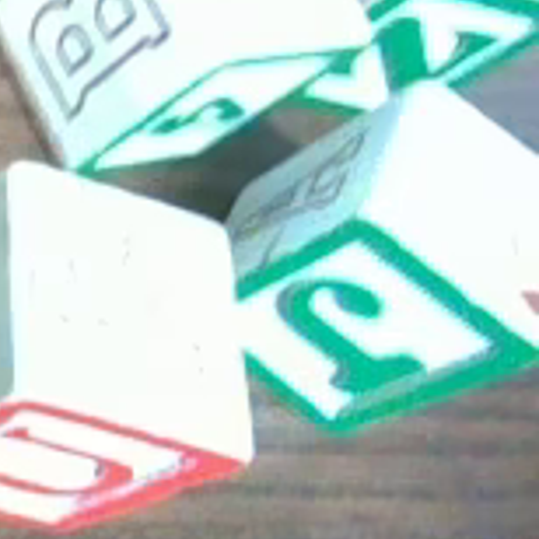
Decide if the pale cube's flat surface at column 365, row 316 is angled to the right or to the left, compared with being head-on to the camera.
Left
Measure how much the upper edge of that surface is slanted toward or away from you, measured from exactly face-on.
Toward by 40 degrees
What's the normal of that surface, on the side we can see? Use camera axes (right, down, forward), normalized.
(-0.20, 0.61, -0.76)
